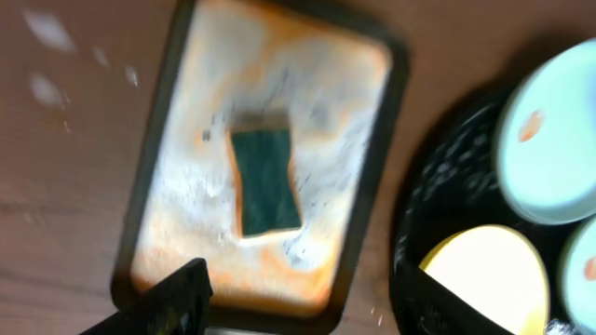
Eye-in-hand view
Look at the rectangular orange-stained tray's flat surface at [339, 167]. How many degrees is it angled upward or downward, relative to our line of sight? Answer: Down by 7°.
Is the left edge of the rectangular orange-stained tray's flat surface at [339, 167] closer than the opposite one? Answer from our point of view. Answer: Yes.
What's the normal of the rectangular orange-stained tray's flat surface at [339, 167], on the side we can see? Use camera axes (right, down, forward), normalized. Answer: (0.19, 0.11, -0.97)
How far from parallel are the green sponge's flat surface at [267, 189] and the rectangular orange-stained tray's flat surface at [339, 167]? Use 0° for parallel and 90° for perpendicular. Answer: 3°.
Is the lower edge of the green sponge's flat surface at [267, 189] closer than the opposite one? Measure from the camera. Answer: No.
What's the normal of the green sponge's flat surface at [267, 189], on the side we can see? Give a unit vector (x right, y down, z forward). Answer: (0.17, 0.15, -0.98)
